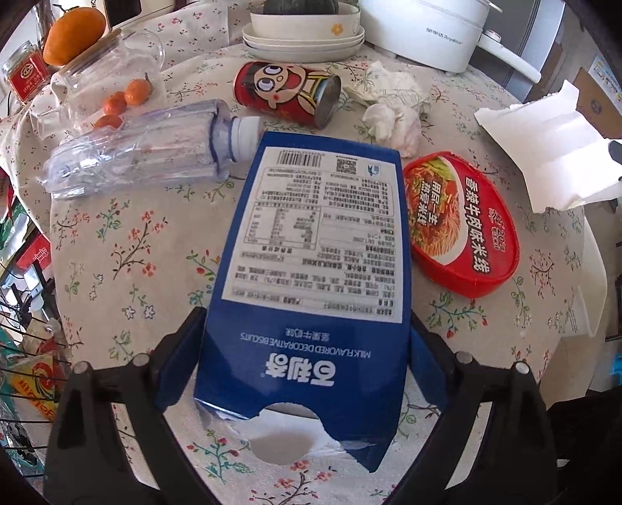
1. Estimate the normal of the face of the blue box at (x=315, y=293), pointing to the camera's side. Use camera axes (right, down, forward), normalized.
x=0.03, y=-0.39, z=-0.92
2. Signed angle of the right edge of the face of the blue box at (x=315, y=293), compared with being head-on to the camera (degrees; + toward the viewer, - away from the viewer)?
-3
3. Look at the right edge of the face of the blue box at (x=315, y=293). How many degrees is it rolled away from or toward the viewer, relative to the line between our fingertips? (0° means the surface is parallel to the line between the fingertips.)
toward by 1 degree
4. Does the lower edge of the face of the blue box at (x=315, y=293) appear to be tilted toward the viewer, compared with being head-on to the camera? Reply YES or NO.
YES
